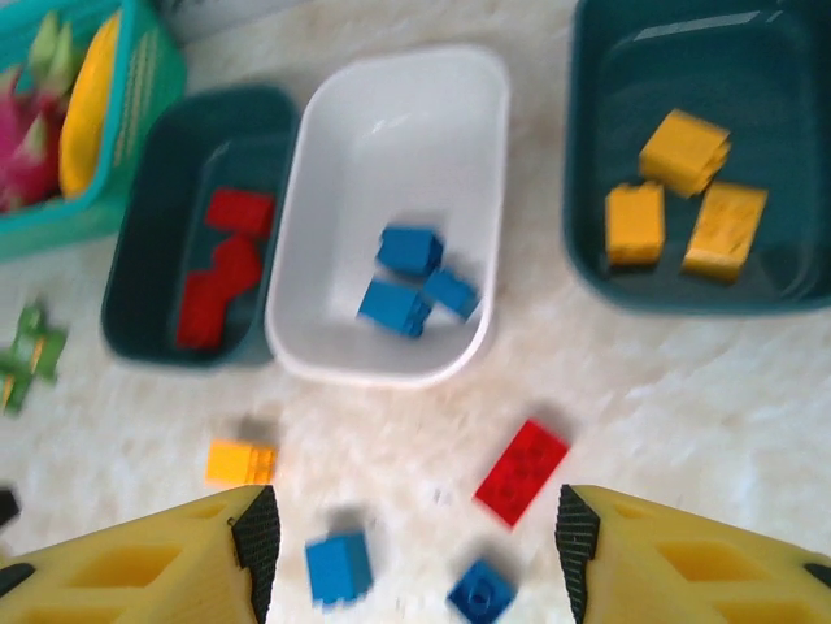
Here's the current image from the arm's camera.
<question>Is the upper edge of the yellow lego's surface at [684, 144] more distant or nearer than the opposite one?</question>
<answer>more distant</answer>
